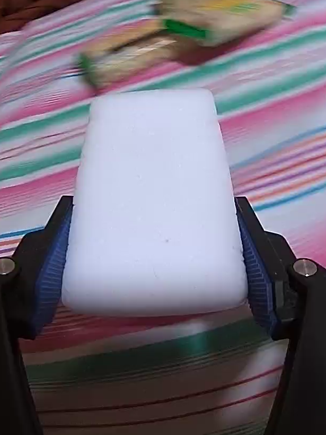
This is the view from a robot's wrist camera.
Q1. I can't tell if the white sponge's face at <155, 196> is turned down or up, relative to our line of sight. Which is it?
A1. Up.

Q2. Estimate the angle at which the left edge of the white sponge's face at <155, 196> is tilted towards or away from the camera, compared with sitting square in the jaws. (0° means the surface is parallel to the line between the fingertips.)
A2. Away from the camera by 5 deg.

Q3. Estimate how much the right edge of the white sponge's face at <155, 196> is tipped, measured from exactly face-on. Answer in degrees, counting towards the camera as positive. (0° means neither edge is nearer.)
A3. 5

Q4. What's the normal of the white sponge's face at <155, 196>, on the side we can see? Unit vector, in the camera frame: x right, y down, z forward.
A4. x=-0.05, y=-0.53, z=-0.84

